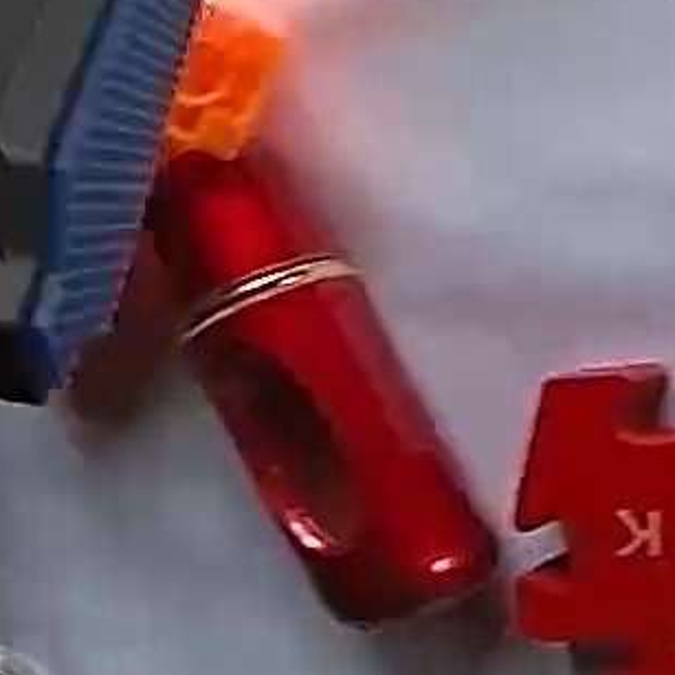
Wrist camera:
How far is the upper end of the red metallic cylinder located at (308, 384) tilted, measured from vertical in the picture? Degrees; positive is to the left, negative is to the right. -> 27
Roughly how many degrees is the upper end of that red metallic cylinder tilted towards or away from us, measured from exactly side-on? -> 10 degrees away
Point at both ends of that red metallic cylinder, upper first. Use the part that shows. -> (194, 147) and (434, 613)
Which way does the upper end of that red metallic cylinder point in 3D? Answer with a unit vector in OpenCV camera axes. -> [-0.42, -0.89, 0.19]
